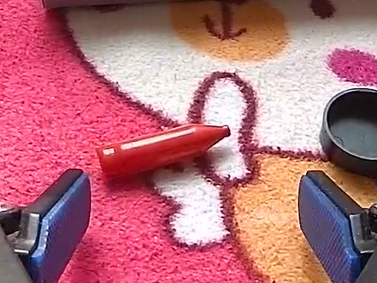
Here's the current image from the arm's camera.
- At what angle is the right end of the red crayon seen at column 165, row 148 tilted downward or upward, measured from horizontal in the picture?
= 15 degrees up
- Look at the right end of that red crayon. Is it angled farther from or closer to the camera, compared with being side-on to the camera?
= farther
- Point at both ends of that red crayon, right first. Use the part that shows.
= column 230, row 130 and column 100, row 166
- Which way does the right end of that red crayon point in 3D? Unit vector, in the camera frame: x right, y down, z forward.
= (0.94, -0.27, 0.20)
